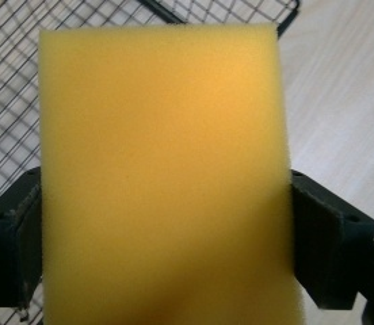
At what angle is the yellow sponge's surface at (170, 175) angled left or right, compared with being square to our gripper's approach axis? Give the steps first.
Normal (right, down, forward): (0.20, -0.04, -0.98)
Fingers: (-0.17, -0.30, 0.94)
Result: right by 1 deg
